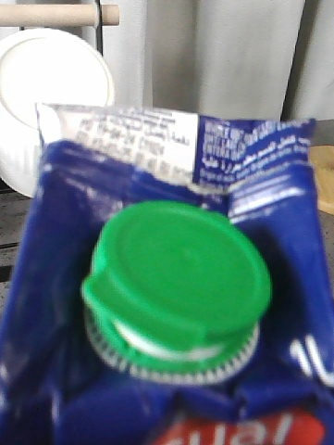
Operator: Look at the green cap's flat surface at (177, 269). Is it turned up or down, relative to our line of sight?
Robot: up
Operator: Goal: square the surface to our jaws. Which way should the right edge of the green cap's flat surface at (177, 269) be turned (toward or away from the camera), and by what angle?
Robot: turn it toward the camera by 11 degrees
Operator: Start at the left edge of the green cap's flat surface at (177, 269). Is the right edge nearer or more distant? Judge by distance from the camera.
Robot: more distant
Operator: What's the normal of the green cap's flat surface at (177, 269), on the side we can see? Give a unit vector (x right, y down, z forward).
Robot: x=0.22, y=-0.72, z=-0.66
